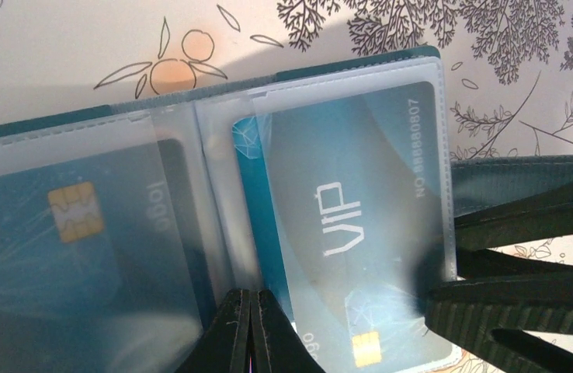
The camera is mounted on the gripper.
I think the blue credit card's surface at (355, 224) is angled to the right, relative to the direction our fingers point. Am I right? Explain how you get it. Normal (right, down, forward): (0.25, 0.20, -0.95)
Fingers: (-0.10, -0.42, 0.90)
Result: yes
